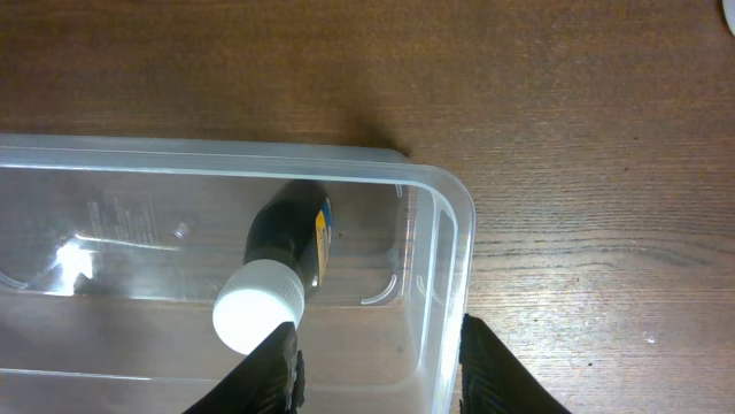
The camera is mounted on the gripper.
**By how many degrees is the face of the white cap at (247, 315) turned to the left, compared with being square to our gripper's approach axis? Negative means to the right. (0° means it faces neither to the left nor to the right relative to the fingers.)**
1

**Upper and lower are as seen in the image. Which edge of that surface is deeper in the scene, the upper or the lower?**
The lower edge.

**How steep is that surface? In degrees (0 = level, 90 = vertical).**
4 degrees.

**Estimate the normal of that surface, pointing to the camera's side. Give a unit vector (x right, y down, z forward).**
(-0.02, 0.25, -0.97)

